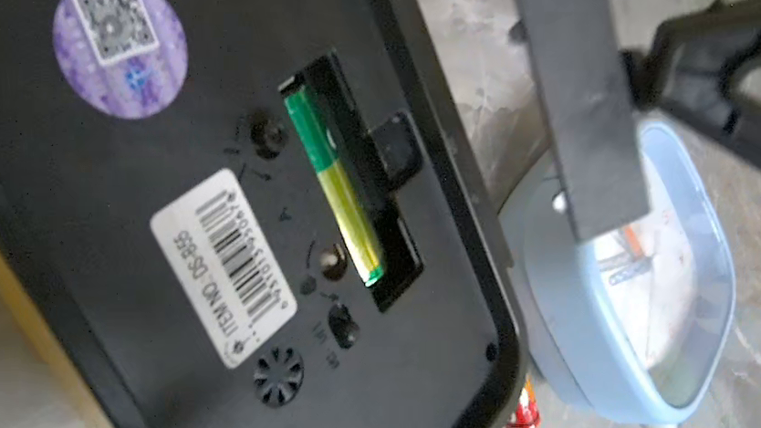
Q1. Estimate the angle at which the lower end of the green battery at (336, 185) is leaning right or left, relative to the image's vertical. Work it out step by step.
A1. Ends: lower (378, 282); upper (294, 88)
Result: Right by 23 degrees

